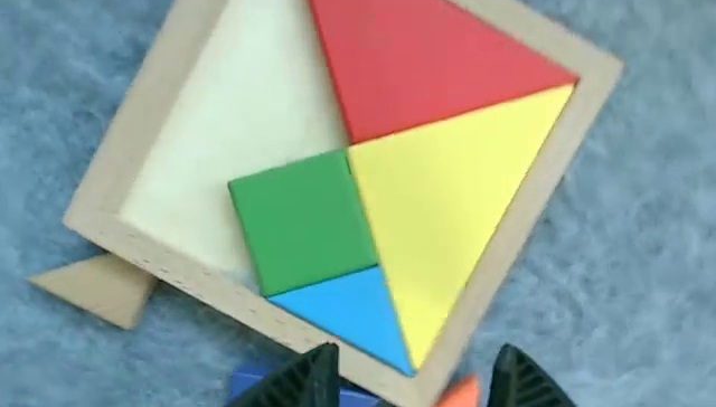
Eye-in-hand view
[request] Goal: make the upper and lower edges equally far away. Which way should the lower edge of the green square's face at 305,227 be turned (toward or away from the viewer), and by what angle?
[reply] turn it away from the viewer by 3 degrees
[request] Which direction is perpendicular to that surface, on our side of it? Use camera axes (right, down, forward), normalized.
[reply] [-0.04, -0.10, -0.99]
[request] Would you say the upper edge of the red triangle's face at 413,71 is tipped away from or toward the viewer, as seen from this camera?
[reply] away
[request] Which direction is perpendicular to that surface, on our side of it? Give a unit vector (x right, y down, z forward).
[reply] [-0.03, -0.09, -1.00]
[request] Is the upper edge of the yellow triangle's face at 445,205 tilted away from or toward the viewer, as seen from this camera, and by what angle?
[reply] away by 4 degrees
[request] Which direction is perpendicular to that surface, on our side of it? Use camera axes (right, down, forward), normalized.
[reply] [-0.02, -0.07, -1.00]
